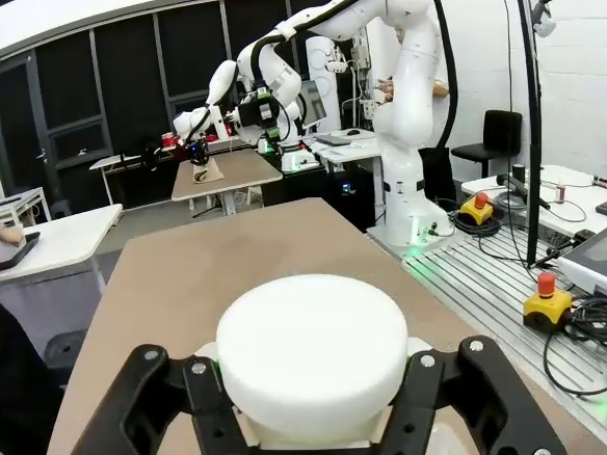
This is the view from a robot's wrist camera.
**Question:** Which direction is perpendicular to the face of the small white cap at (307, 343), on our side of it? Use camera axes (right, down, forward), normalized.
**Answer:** (-0.09, -0.87, -0.48)

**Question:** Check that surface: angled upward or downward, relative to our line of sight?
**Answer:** Upward

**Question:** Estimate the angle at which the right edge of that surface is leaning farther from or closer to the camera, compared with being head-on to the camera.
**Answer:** 7 degrees closer to the camera

